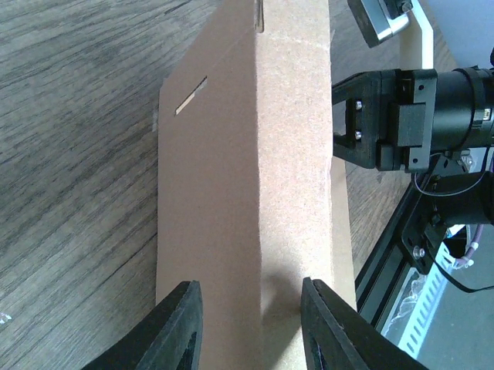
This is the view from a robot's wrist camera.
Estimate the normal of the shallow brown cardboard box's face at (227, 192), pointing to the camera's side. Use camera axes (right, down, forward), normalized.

[-0.87, -0.05, -0.49]

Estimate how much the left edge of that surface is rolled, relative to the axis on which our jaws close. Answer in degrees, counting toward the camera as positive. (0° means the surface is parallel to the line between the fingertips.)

-59

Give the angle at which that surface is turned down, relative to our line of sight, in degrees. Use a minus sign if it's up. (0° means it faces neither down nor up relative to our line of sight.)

-5

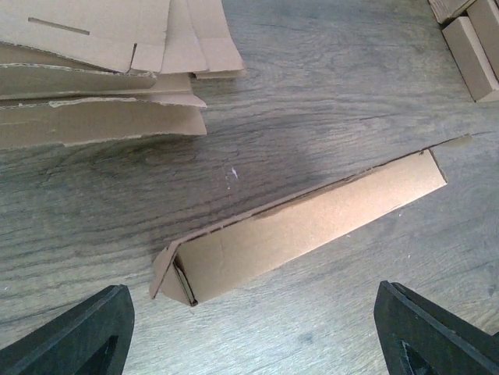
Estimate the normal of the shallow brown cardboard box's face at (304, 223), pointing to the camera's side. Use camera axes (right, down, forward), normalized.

[0.35, -0.24, -0.90]

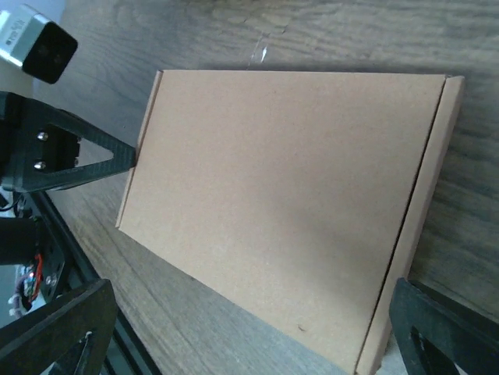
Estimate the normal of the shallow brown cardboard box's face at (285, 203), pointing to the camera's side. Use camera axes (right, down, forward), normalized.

[-0.57, -0.15, -0.81]

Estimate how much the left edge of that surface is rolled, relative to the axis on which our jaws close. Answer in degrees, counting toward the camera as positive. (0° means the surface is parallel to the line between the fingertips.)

-34

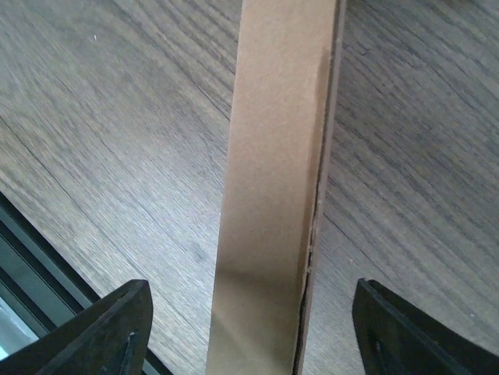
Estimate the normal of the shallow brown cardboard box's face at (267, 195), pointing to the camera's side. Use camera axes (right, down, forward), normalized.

[-0.35, 0.01, -0.94]

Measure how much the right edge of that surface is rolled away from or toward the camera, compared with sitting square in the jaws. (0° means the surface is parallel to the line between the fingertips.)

20° toward.

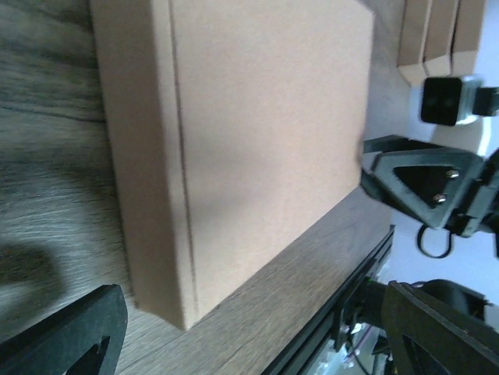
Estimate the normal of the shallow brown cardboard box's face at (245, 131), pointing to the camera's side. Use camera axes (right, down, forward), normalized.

[0.81, 0.16, -0.56]

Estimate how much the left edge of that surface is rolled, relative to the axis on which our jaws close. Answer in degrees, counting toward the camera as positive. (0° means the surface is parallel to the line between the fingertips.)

55

